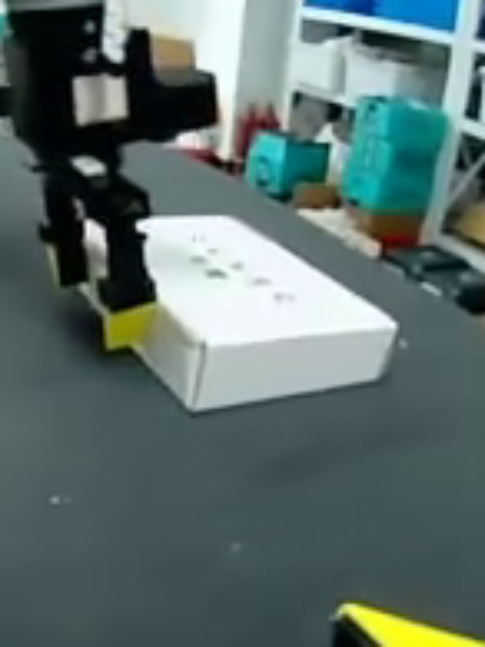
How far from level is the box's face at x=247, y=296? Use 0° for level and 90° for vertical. 1 degree
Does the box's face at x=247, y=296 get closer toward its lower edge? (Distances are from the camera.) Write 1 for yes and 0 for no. 1
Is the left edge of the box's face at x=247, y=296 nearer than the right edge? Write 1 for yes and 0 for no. 1
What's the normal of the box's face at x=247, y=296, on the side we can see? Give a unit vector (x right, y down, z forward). (0.18, -0.88, -0.43)
